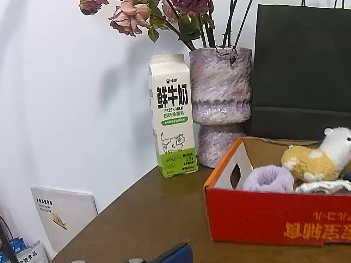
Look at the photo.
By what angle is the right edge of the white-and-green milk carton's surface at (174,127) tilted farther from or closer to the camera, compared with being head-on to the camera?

12° farther

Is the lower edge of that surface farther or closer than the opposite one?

Farther

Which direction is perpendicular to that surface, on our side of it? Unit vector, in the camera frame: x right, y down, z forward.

(0.20, 0.17, -0.96)

